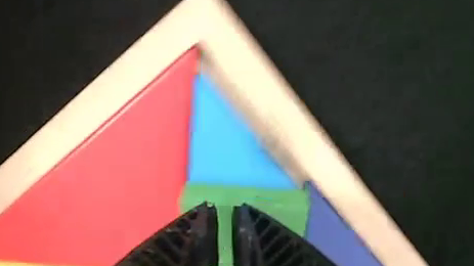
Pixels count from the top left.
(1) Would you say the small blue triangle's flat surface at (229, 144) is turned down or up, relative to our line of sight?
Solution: Down.
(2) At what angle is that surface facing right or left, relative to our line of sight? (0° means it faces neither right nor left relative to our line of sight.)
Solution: 0°.
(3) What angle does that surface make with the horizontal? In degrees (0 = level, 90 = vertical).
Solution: 1°.
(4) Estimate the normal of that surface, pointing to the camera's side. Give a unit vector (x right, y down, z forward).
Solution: x=0.01, y=0.26, z=-0.97
